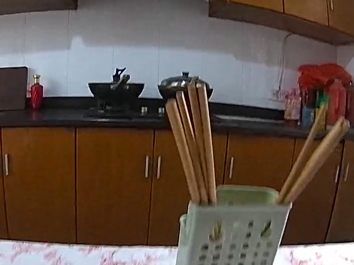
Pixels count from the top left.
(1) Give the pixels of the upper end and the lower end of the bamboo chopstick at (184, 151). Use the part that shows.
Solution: (169, 99) and (197, 204)
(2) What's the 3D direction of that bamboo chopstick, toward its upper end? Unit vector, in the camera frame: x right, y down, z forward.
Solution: x=-0.24, y=-0.86, z=-0.46
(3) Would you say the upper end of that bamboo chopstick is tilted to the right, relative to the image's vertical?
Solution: No.
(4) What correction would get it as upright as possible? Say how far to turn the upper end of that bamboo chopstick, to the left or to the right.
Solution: Turn it 19° to the right.
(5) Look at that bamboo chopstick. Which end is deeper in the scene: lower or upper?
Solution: The lower end.
